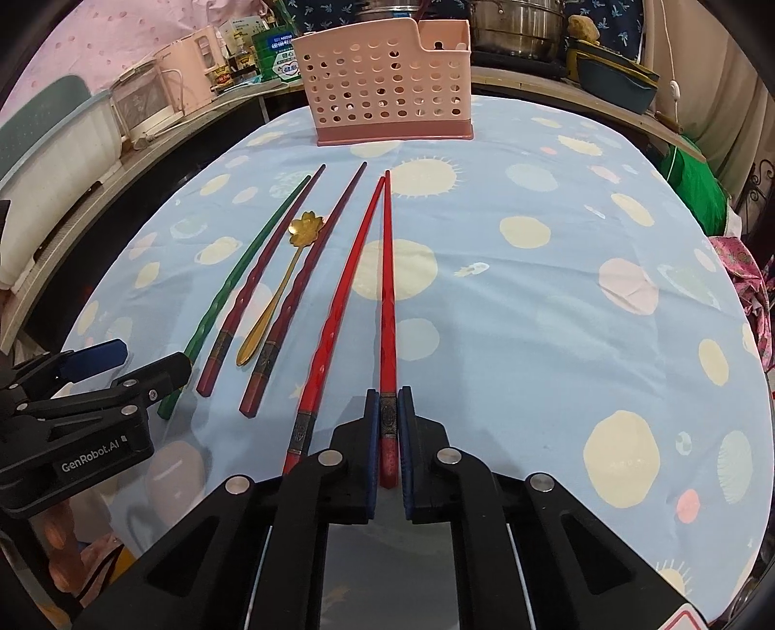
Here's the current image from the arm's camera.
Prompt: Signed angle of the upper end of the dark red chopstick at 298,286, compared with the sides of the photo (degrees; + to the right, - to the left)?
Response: 25

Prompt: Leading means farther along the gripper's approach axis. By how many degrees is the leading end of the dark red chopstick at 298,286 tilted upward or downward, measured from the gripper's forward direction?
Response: 42 degrees up

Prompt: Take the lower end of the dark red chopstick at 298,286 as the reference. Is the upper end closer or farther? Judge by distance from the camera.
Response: Farther

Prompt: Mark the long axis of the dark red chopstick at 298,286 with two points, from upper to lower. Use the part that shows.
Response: 365,162 and 245,416

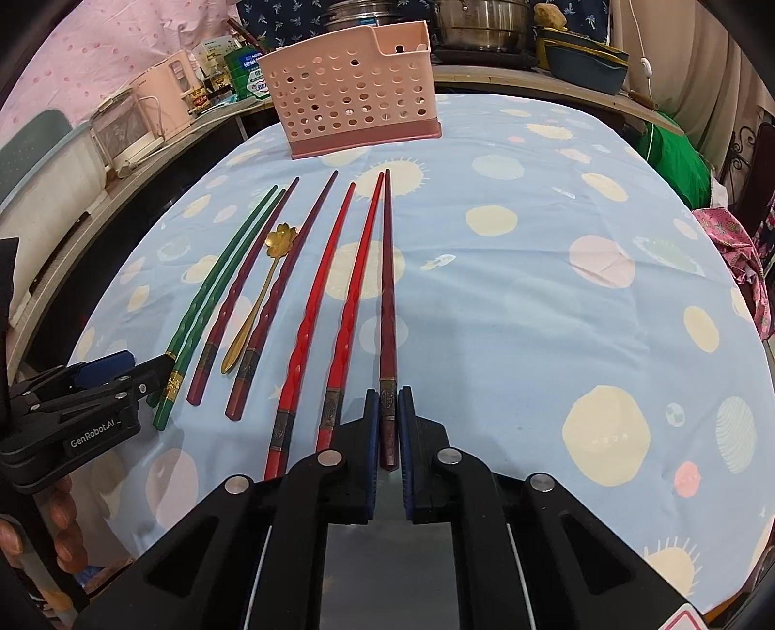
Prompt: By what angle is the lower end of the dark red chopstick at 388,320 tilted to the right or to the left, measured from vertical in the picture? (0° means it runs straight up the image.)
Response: 0 degrees

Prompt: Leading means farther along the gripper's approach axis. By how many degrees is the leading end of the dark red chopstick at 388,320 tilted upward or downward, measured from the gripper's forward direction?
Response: 40 degrees up

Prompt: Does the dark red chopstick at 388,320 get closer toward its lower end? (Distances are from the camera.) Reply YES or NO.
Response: YES

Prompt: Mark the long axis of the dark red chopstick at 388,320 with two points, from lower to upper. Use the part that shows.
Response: 389,471 and 387,169

